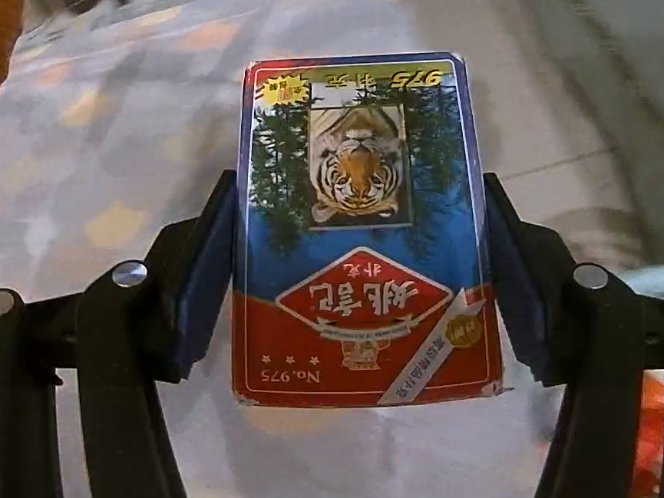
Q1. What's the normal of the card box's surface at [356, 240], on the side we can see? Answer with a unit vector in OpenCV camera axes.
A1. x=-0.07, y=-0.15, z=-0.99

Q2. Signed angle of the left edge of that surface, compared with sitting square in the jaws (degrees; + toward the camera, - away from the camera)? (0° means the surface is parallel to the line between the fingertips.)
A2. -1

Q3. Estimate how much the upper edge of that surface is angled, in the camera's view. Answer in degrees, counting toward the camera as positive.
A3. -10

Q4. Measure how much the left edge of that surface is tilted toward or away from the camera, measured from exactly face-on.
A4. away from the camera by 1 degree

